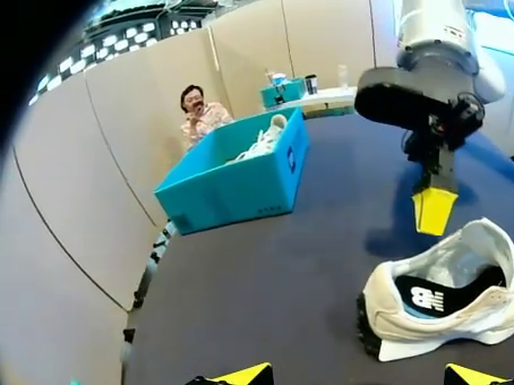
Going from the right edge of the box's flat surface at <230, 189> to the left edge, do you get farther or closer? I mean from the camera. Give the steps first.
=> Normal (right, down, forward): (-0.21, 0.57, -0.79)
Result: Farther
